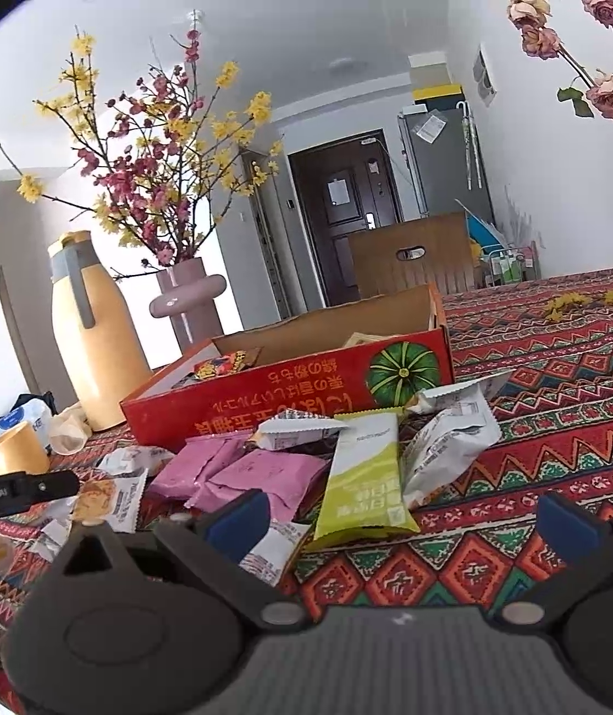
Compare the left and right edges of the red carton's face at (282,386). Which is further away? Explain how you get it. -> Normal (right, down, forward): (-0.23, 0.35, -0.91)
Result: the left edge
